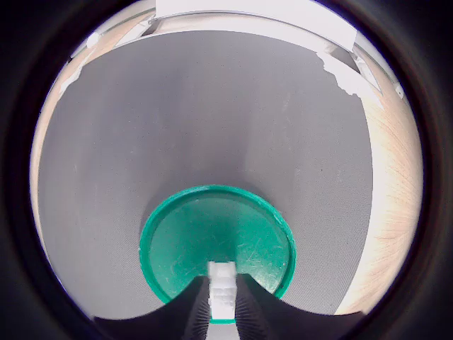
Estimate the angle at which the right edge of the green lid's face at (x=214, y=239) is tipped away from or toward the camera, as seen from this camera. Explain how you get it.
Normal (right, down, forward): x=0.00, y=-0.19, z=-0.98
Result: 3° toward the camera
